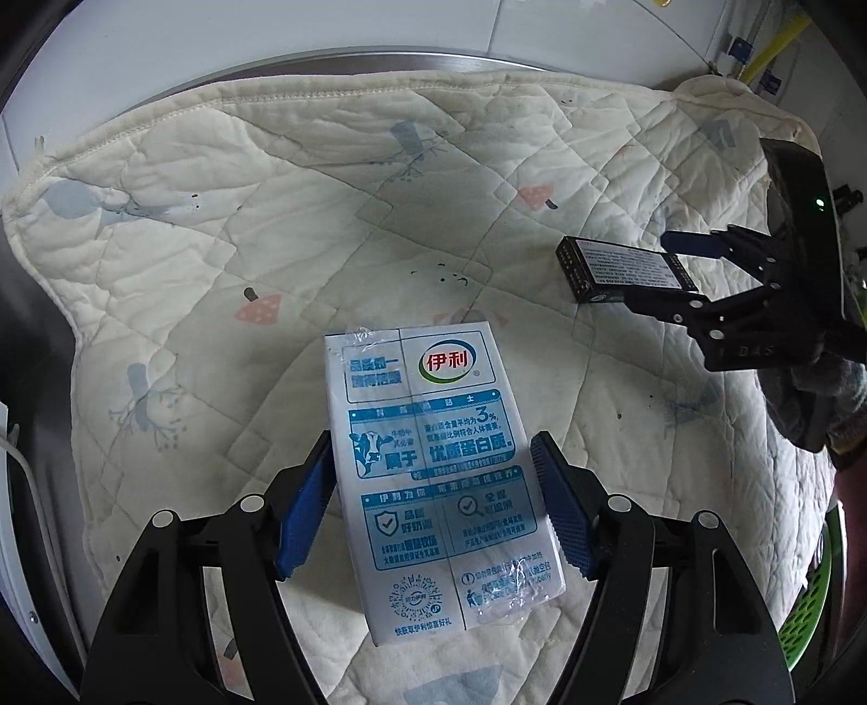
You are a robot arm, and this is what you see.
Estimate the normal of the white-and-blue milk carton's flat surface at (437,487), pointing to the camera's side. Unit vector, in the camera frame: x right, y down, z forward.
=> (0.15, -0.49, -0.86)
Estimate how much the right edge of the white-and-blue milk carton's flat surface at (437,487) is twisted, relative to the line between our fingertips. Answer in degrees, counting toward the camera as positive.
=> -8
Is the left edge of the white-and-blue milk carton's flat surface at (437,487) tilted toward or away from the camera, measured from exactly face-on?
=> toward
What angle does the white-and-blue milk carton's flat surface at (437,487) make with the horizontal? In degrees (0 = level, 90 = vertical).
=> 0°
